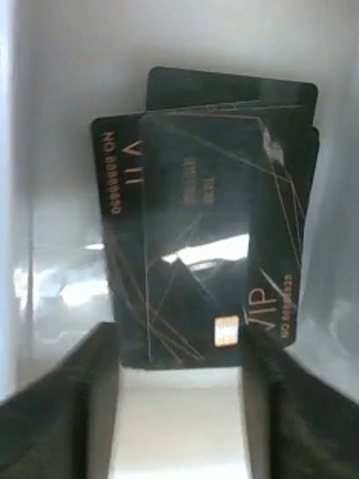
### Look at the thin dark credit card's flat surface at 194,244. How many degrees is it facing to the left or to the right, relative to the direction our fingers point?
To the right by 15 deg.

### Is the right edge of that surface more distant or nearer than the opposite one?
More distant.

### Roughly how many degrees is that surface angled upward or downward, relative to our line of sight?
Downward by 21 deg.

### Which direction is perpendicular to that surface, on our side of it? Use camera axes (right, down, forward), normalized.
x=0.22, y=0.34, z=-0.92

